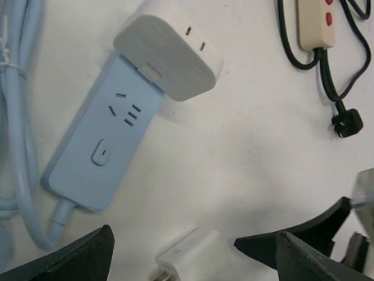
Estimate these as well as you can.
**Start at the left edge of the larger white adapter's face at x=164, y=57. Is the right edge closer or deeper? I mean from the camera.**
Closer.

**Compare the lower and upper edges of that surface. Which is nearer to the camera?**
Upper.

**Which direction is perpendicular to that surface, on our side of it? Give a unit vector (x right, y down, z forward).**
[-0.33, 0.82, -0.47]

